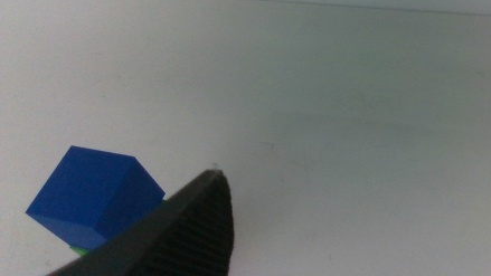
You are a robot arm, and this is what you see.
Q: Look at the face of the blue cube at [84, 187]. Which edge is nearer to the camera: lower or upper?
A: lower
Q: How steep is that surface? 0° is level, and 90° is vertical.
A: 4 deg
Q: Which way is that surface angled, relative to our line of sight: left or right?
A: left
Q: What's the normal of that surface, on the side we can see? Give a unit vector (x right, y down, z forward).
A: x=-0.23, y=-0.54, z=-0.81
